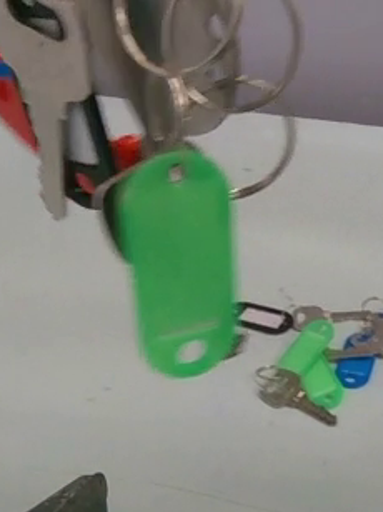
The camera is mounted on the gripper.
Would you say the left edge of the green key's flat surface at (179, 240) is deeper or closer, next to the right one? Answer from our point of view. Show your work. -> Normal (right, down, forward): x=0.26, y=0.25, z=-0.93
Result: closer
